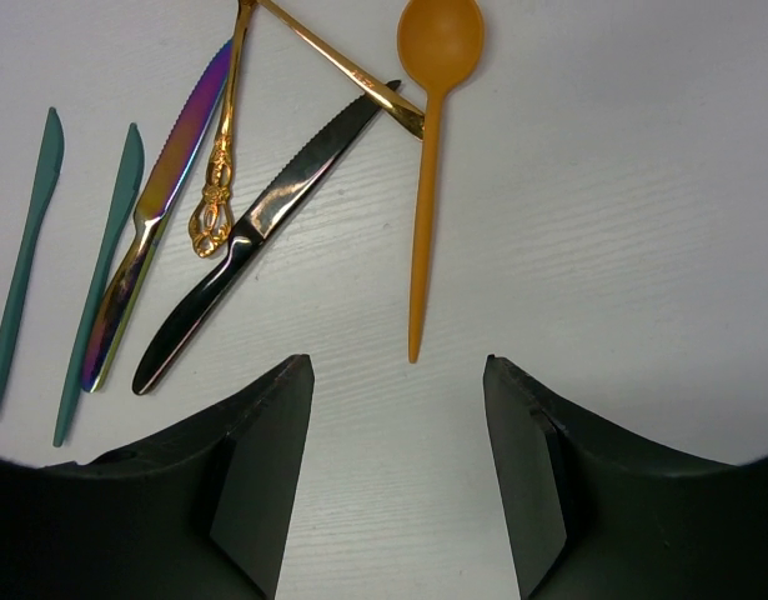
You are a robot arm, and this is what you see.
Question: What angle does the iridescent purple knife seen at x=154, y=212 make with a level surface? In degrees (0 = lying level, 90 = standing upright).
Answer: 1°.

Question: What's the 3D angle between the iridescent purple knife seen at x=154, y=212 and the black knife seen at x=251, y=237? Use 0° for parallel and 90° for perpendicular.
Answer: 16°.

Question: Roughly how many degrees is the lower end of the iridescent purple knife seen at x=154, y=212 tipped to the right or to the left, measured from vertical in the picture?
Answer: To the left by 23°.

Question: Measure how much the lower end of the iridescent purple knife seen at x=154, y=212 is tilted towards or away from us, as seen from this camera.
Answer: Away from us by 8°.

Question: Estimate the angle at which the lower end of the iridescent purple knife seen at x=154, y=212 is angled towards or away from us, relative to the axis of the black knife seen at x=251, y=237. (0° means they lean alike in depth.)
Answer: Towards us by 10°.

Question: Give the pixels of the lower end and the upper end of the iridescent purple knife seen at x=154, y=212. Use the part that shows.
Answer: x=81, y=389 and x=227, y=38

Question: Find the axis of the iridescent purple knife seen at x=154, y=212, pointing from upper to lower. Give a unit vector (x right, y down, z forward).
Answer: x=-0.42, y=0.90, z=0.10

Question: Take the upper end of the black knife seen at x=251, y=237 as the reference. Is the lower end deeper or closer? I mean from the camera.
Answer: Deeper.

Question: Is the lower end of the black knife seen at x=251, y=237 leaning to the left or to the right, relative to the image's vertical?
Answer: To the left.

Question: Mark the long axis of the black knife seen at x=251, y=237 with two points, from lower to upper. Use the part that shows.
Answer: x=130, y=389 and x=366, y=94

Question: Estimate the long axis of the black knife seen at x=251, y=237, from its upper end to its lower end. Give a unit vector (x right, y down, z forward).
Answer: x=-0.65, y=0.74, z=0.16

